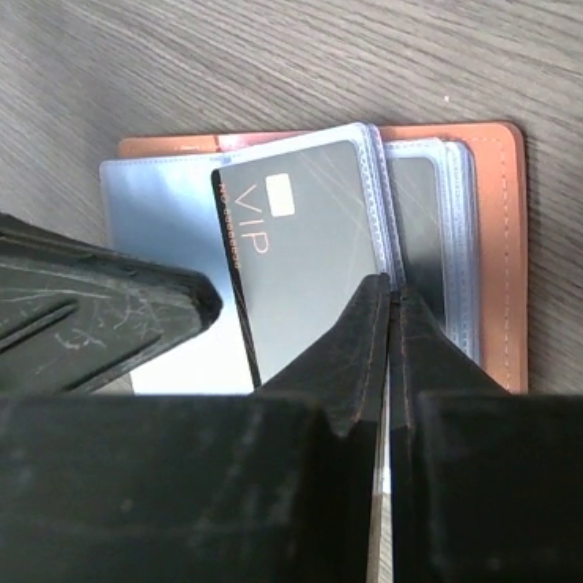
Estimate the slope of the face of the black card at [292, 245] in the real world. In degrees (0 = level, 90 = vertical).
2 degrees.
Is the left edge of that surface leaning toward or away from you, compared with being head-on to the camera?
Away.
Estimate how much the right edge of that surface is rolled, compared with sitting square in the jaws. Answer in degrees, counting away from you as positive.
-33
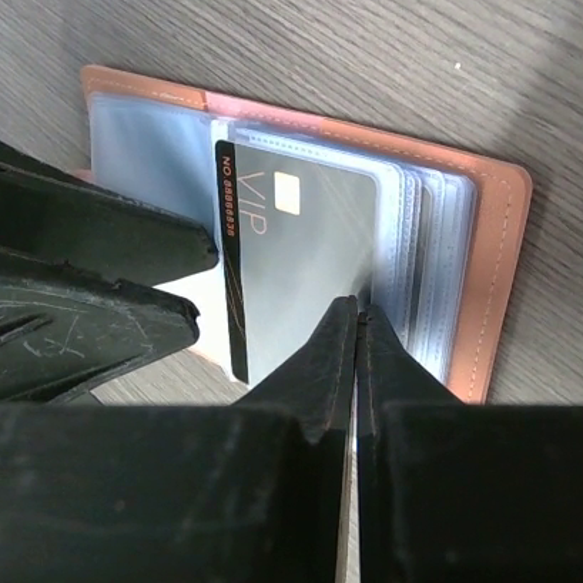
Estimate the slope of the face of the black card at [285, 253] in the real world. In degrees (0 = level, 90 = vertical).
2 degrees.
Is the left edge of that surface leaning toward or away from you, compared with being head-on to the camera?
Away.
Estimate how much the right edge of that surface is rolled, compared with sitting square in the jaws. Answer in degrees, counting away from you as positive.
-30
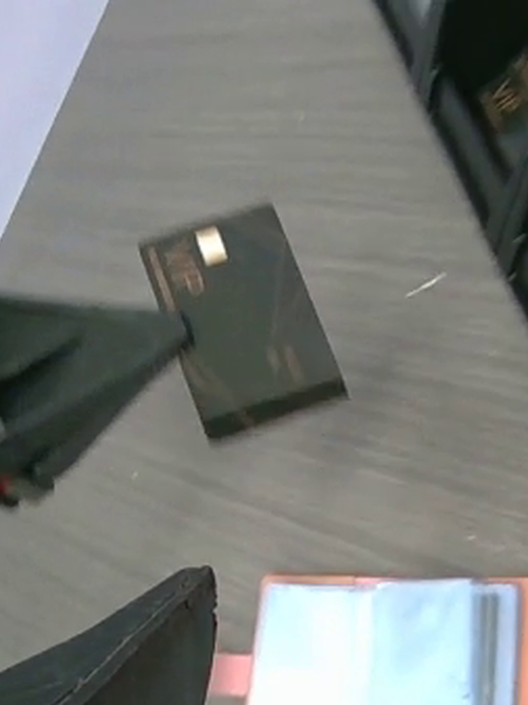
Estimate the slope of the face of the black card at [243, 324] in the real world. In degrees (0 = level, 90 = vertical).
31 degrees.
